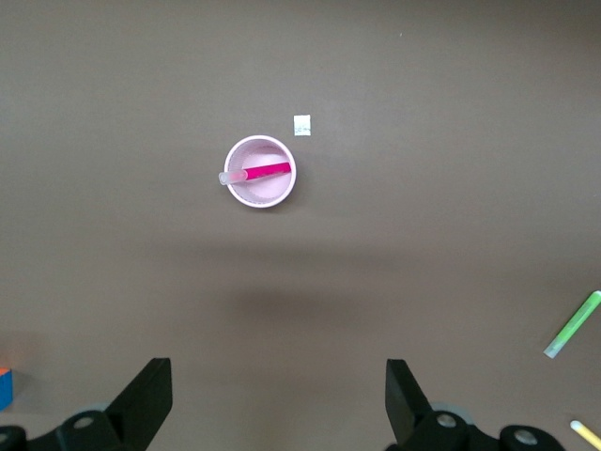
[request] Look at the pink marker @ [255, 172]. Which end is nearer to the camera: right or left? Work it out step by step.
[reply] Ends: left [219, 179]; right [290, 166]
Axis, right to left (right, down, forward): x=-0.62, y=0.24, z=-0.75
Result: Left
